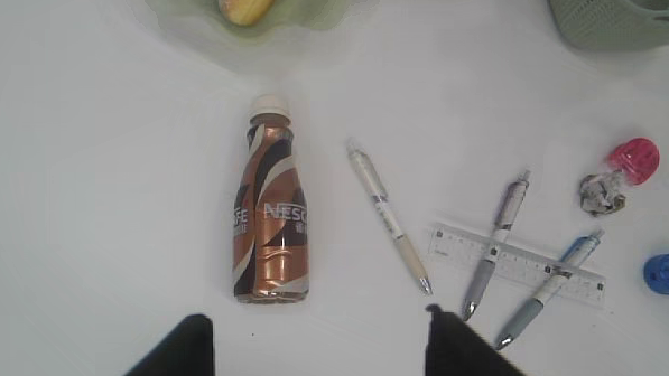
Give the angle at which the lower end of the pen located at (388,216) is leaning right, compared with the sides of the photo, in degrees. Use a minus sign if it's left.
27
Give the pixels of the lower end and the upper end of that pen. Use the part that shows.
(429,294) and (349,140)
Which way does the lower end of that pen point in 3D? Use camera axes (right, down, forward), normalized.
[0.45, 0.88, -0.14]
